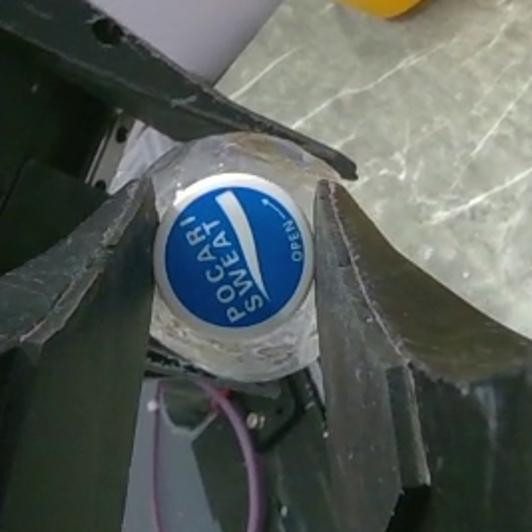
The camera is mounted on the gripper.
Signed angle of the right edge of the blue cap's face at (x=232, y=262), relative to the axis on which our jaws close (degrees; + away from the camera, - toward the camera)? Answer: 5
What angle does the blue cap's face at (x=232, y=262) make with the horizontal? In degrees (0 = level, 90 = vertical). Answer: 57°
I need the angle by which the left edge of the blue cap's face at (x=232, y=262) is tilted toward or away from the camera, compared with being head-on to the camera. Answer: Toward the camera by 2°
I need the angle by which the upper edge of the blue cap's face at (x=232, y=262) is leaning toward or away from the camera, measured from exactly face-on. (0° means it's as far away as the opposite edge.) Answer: Toward the camera by 10°
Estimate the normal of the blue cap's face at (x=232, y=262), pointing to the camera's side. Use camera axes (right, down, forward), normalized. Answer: (0.07, 0.18, -0.98)
